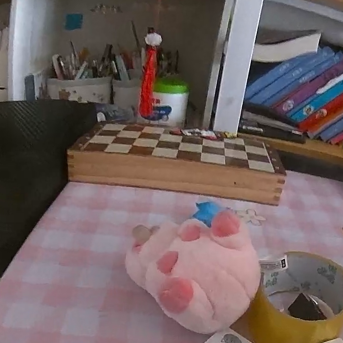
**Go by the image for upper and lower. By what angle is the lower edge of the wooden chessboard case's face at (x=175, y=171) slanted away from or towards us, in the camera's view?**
16° away

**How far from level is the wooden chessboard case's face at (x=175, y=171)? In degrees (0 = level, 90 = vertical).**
83°

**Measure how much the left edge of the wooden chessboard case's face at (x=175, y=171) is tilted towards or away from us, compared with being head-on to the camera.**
6° away

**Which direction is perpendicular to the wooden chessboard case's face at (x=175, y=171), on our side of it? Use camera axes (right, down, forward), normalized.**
[-0.10, 0.28, -0.95]

